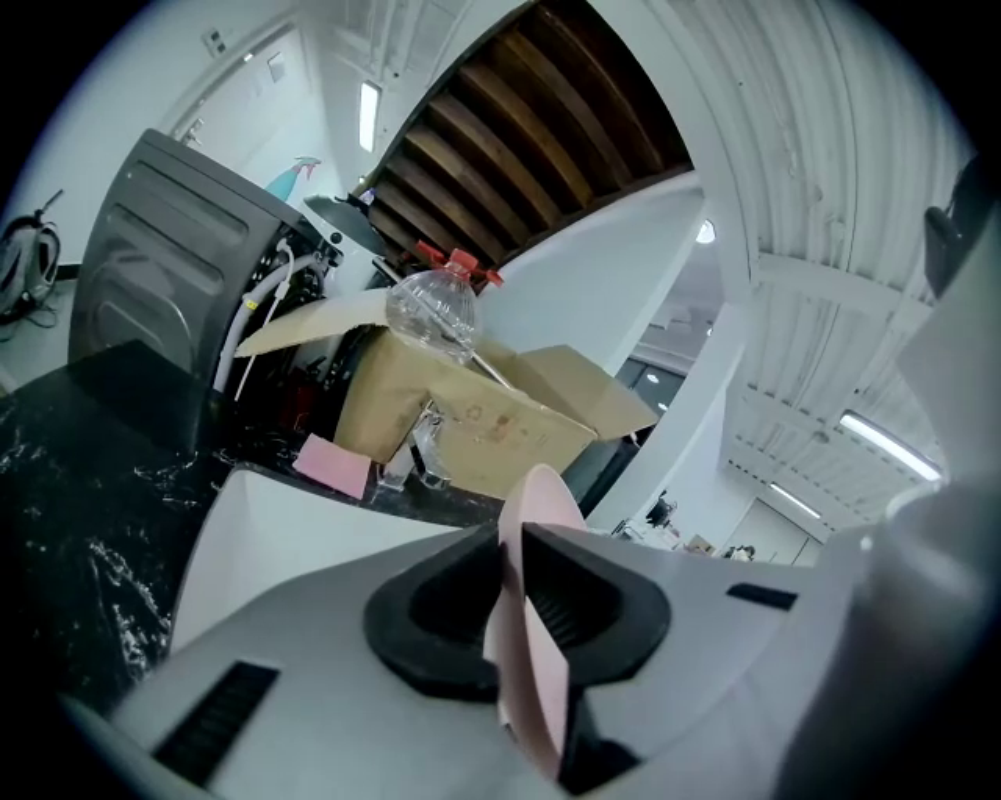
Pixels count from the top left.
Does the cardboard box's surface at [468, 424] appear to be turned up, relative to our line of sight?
no
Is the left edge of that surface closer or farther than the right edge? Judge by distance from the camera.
closer
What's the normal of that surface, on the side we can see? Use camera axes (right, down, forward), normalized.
(0.32, 0.47, -0.83)
